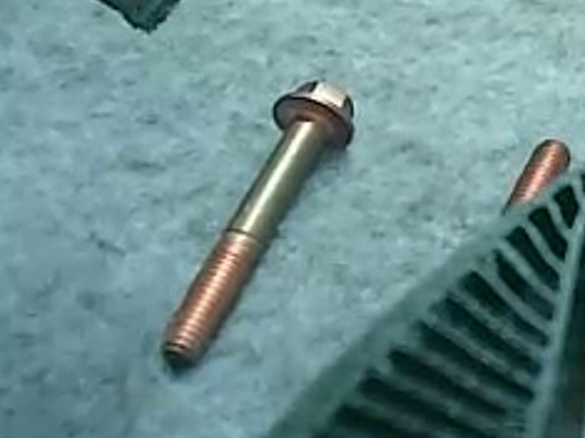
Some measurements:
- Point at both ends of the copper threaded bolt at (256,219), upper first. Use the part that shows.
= (334,86) and (170,366)
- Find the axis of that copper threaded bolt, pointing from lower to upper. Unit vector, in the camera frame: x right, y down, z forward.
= x=0.38, y=-0.78, z=0.49
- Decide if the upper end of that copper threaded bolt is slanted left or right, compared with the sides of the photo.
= Right.
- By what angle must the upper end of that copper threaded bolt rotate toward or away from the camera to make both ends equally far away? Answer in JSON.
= {"turn": "toward", "degrees": 29}
